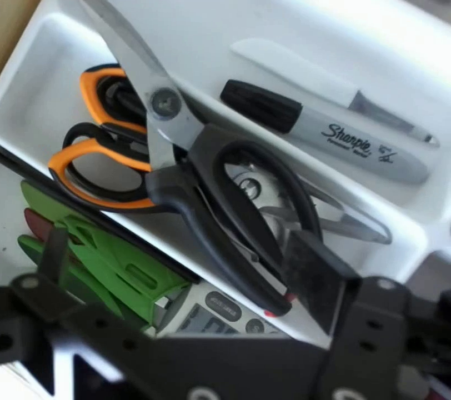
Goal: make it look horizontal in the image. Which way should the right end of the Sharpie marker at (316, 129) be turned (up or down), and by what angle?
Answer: turn it up by 25 degrees
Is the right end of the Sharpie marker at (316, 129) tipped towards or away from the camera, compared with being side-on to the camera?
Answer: away
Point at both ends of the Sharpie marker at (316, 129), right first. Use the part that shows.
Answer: (425, 180) and (224, 87)
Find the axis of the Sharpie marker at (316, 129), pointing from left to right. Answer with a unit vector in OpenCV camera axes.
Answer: [0.88, 0.47, 0.09]
